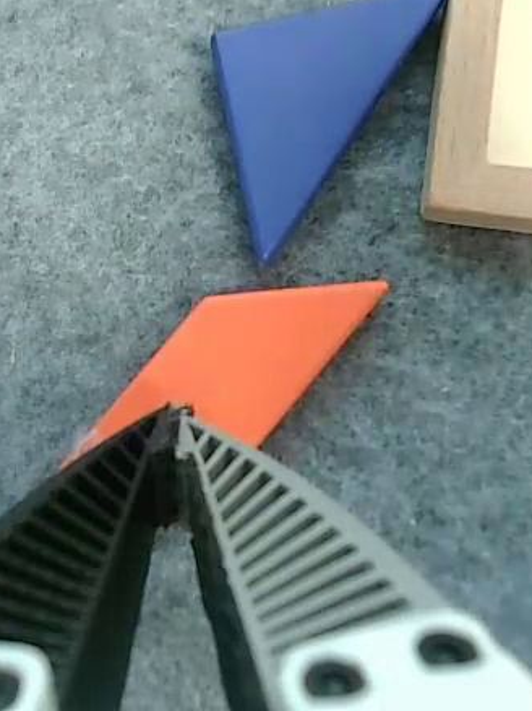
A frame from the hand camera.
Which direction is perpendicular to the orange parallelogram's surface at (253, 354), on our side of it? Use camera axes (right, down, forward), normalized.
(-0.03, -0.12, -0.99)
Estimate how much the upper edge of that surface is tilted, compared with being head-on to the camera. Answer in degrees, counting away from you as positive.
7
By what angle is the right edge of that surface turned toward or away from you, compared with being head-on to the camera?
toward me by 3 degrees
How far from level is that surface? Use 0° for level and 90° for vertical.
0 degrees
